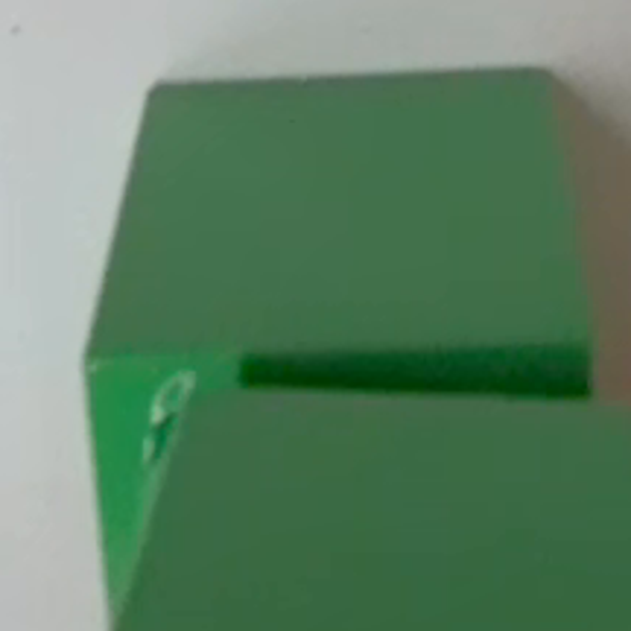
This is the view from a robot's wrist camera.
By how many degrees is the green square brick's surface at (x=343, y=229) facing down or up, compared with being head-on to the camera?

Up by 55 degrees.

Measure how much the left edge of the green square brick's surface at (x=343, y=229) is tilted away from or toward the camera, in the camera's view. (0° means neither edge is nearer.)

Toward the camera by 1 degree.

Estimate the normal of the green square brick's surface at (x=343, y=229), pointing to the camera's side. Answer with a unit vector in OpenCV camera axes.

[0.00, -0.79, -0.61]

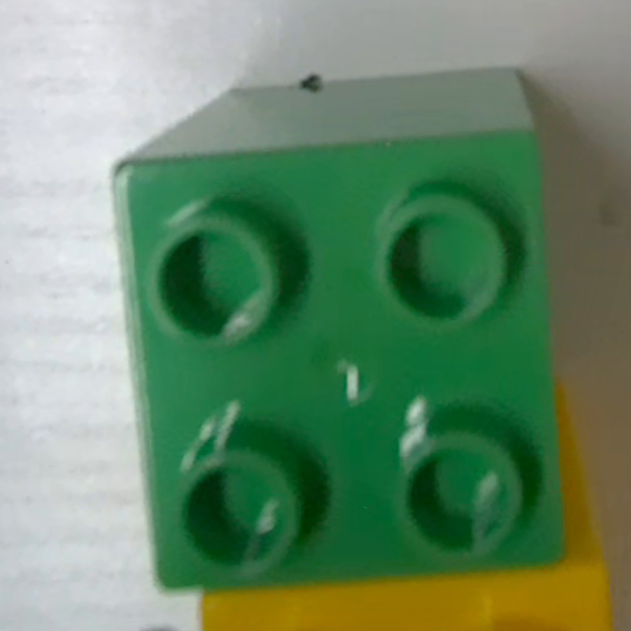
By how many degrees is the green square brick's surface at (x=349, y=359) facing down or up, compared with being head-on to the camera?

Down by 18 degrees.

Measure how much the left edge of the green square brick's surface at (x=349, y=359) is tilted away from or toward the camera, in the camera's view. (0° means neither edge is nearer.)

Away from the camera by 2 degrees.

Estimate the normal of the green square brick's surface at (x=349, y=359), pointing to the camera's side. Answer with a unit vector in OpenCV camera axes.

[-0.06, 0.28, -0.96]

